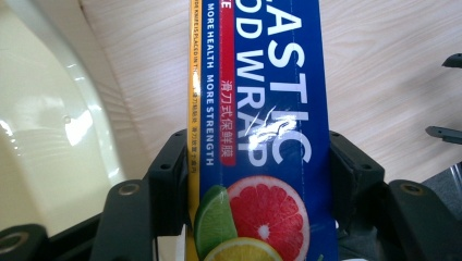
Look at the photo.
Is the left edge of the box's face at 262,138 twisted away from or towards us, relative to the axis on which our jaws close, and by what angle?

Towards us by 7 deg

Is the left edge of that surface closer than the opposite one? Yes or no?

Yes

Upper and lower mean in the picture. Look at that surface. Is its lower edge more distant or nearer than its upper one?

Nearer

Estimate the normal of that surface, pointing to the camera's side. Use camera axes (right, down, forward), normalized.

(0.11, -0.19, -0.97)

